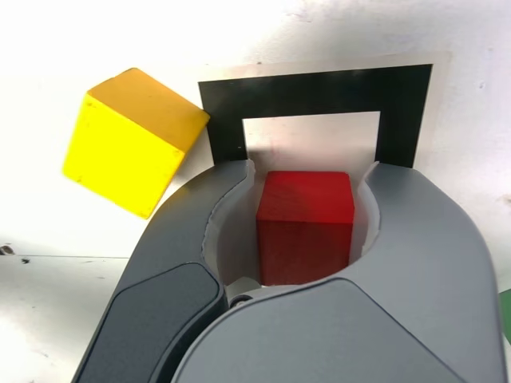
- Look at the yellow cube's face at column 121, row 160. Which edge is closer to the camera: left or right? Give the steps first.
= Normal (right, down, forward): (-0.12, 0.53, -0.84)
Result: right
